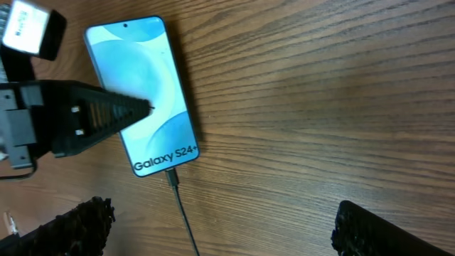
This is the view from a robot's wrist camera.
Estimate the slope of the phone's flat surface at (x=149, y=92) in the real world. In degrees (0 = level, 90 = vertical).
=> 43°.
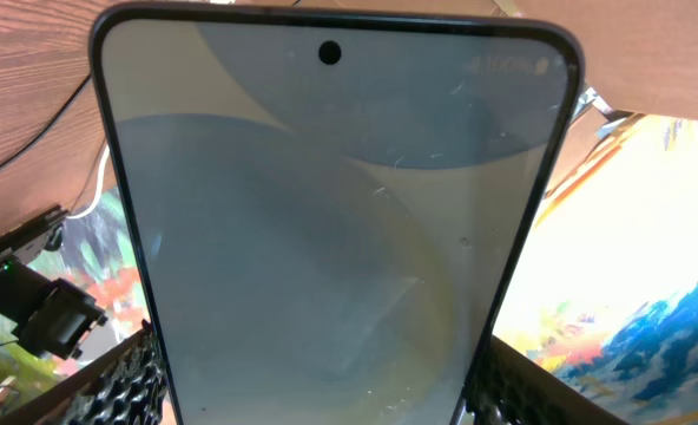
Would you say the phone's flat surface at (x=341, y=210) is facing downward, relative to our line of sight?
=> Yes.
